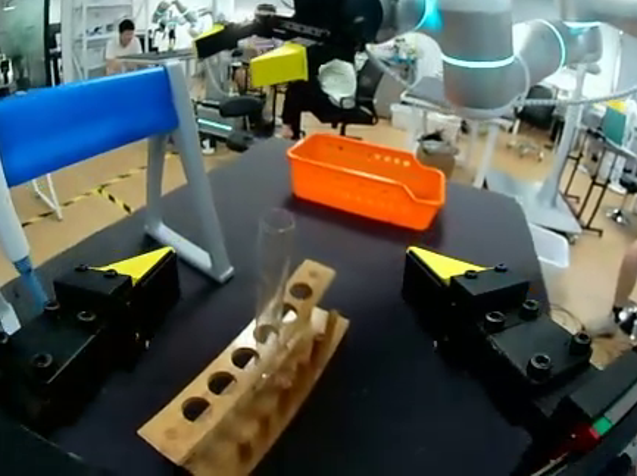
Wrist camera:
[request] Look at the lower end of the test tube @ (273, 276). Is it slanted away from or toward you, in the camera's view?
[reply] away from me
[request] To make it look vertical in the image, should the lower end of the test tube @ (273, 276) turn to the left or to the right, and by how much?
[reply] turn it to the right by 6 degrees
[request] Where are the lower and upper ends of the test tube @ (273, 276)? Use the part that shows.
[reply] (266, 343) and (279, 208)
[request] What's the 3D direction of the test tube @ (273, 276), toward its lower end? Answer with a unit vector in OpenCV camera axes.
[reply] [-0.14, 0.80, 0.59]
